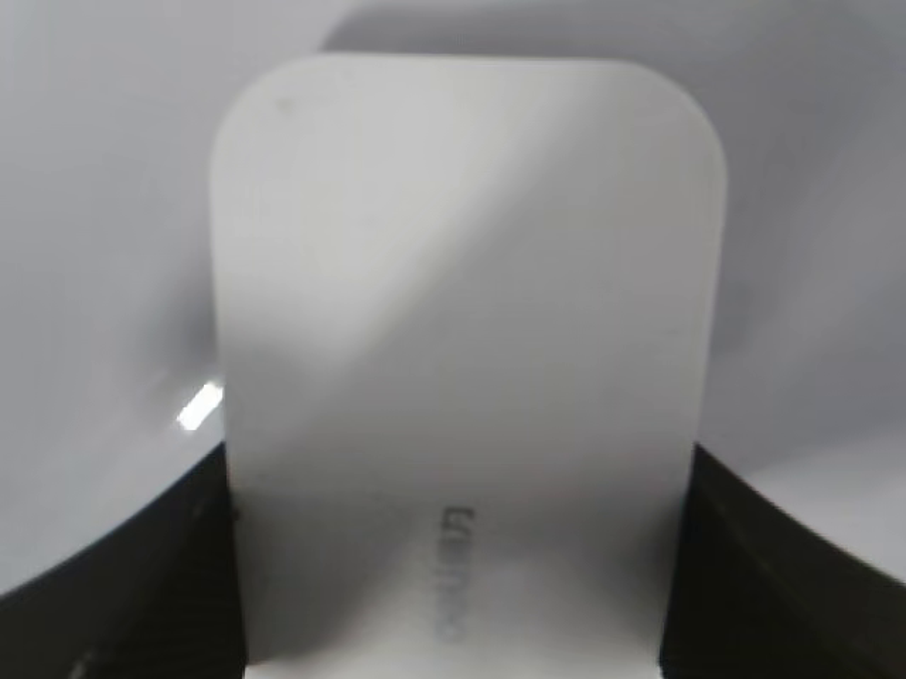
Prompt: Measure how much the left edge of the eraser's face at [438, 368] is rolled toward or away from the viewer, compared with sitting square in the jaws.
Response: 3 degrees away.

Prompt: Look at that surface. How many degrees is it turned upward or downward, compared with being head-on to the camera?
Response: 18 degrees down.

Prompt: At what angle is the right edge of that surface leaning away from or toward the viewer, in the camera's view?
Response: 3 degrees toward.

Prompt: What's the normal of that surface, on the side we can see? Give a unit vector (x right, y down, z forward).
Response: [-0.03, 0.27, -0.96]

